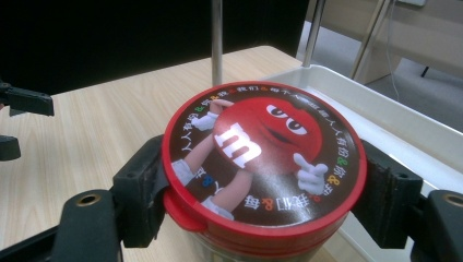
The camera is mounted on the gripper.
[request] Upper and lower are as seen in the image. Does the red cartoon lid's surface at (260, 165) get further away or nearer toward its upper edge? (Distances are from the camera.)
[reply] Further away
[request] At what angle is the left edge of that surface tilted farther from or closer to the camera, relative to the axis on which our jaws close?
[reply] 1 degree closer to the camera
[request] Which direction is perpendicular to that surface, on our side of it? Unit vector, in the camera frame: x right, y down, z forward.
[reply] [0.03, -0.67, -0.74]
